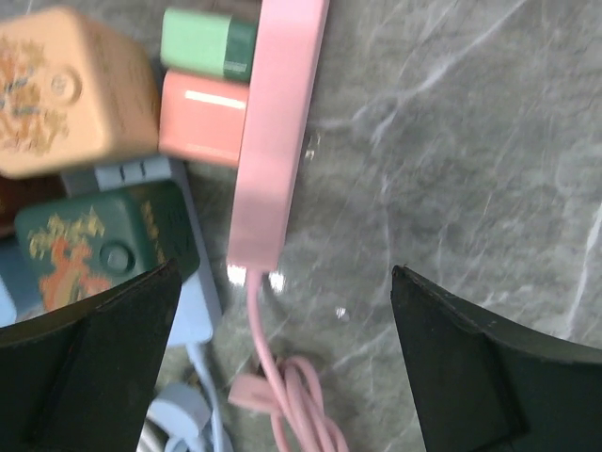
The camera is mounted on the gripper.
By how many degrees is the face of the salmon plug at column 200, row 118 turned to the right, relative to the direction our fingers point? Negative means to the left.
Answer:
-4
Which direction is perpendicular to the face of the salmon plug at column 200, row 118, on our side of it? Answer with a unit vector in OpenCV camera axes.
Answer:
(-0.06, 0.24, -0.97)
